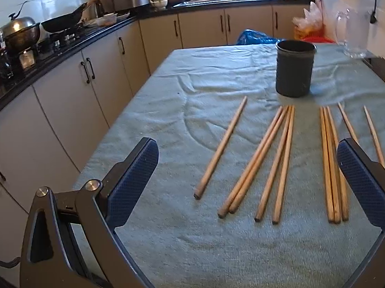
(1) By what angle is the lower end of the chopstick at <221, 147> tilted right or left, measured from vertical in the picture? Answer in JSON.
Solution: {"direction": "left", "degrees": 26}
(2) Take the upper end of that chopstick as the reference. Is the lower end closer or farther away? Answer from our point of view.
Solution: Closer.
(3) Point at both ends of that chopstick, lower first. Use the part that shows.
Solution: <195, 198> and <246, 96>
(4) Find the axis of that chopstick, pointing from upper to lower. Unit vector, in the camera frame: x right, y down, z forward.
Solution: x=-0.44, y=0.67, z=-0.60
